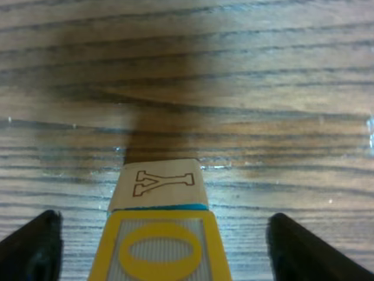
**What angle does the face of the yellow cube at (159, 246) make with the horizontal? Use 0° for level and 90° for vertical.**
86°.

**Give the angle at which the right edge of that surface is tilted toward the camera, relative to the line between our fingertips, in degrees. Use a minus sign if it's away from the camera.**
2

